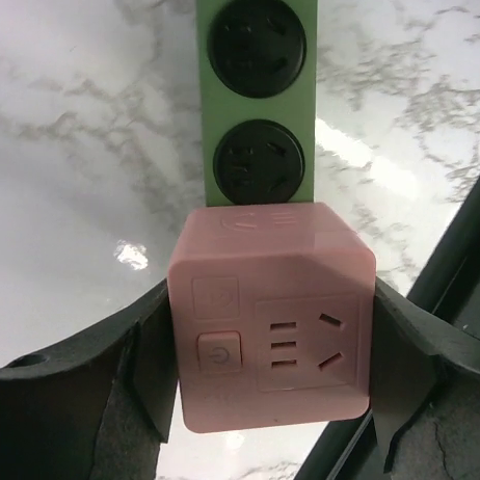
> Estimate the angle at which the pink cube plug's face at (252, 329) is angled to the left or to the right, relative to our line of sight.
5 degrees right
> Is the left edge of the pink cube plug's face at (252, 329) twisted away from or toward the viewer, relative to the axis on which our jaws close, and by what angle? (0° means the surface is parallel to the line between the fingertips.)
8 degrees toward
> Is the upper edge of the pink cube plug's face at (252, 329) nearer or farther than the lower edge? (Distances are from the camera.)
Nearer
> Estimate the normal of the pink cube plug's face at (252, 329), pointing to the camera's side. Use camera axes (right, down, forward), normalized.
x=0.04, y=0.23, z=-0.97
